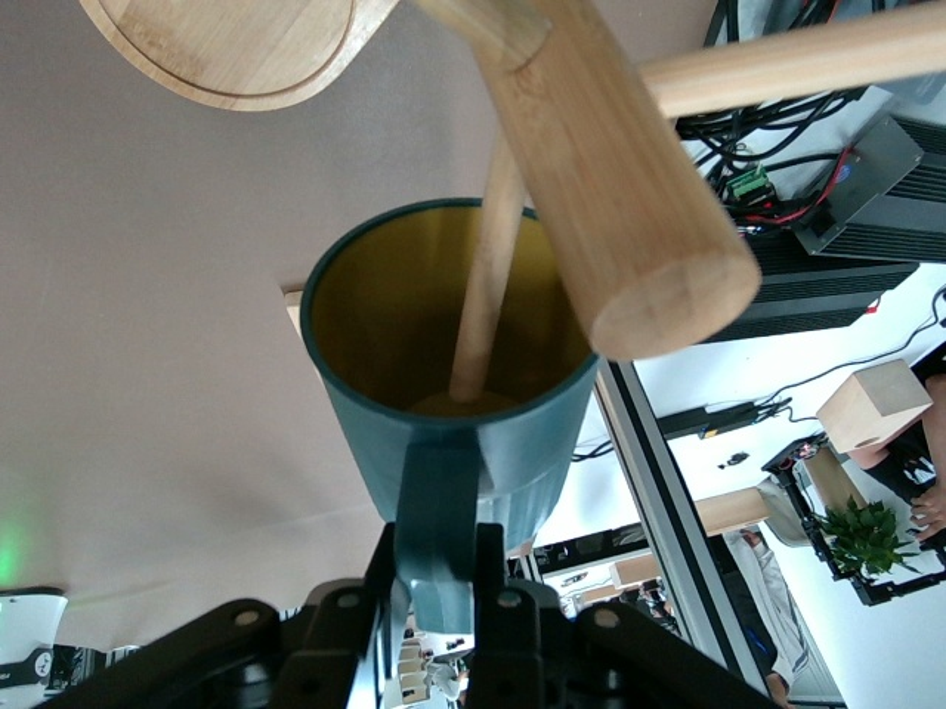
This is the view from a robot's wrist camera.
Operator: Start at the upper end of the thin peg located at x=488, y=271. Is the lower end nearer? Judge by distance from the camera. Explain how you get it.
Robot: Ends: lower x=461, y=403; upper x=518, y=131
Axis, upper to lower (right, down, forward): x=-0.14, y=0.66, z=0.73
Result: no
